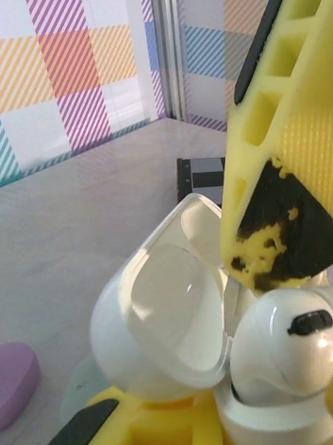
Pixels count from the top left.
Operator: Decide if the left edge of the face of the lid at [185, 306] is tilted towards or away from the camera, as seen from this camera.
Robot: Towards.
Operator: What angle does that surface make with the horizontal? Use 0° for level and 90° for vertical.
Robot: 41 degrees.
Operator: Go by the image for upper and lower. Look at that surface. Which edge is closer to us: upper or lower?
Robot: Lower.
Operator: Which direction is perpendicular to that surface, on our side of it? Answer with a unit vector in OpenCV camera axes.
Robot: [0.56, -0.70, -0.44]
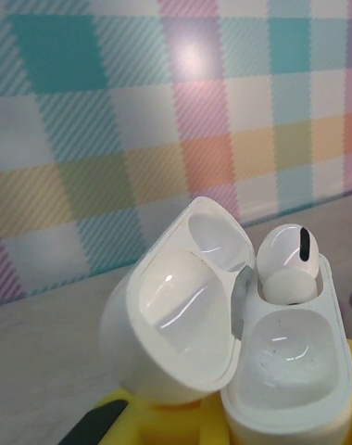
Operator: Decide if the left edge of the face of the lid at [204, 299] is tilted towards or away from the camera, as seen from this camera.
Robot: Towards.
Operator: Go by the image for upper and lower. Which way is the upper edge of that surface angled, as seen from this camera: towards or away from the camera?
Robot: Away.
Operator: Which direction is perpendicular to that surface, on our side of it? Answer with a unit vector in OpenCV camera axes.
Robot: [0.61, -0.63, -0.49]
